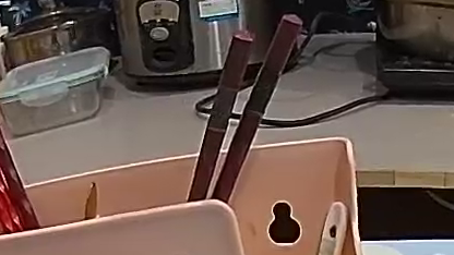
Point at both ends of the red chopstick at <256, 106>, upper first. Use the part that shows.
<295, 15> and <219, 200>
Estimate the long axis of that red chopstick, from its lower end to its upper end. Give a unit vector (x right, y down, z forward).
[0.32, -0.88, -0.35]
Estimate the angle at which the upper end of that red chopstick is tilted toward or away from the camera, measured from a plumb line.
Toward the camera by 5°
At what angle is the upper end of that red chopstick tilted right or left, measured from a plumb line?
Right by 27°
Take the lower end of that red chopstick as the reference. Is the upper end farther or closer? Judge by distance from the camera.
Closer
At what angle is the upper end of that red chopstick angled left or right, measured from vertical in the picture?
Right by 22°
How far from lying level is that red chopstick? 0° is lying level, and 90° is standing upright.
63°
